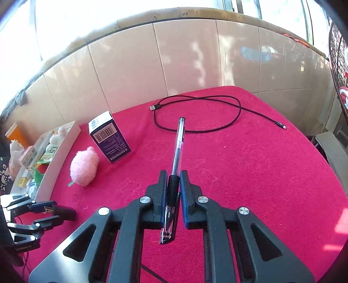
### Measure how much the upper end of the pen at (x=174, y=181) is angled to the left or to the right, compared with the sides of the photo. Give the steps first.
Ends: upper (x=182, y=117); lower (x=165, y=244)
Result: right by 8°

